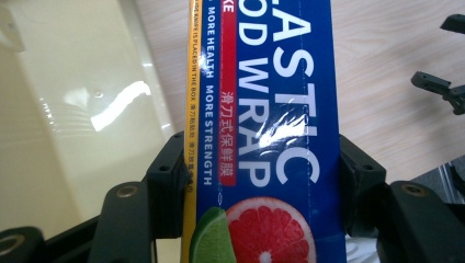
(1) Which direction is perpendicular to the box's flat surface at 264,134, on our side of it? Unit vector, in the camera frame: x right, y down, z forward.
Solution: [0.04, -0.16, -0.99]
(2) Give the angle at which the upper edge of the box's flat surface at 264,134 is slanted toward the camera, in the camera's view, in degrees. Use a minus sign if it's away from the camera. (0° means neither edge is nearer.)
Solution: -9
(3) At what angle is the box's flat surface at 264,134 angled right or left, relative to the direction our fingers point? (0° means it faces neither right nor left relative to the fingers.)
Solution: Right by 2°.
